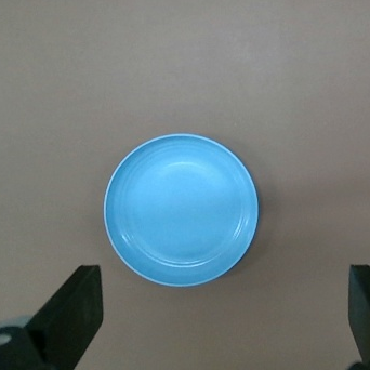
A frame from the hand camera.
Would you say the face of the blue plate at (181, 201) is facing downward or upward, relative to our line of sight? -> downward
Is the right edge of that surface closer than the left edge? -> yes
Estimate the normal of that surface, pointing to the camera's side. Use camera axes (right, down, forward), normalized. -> x=-0.14, y=0.16, z=-0.98
